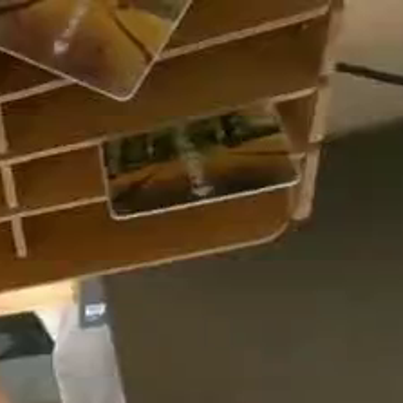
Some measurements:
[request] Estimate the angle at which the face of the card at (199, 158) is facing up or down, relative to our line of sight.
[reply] up by 49°
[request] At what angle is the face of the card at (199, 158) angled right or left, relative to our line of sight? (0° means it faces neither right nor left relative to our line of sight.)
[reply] right by 1°
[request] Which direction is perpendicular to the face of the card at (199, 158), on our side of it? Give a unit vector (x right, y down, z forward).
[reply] x=0.02, y=-0.72, z=-0.69
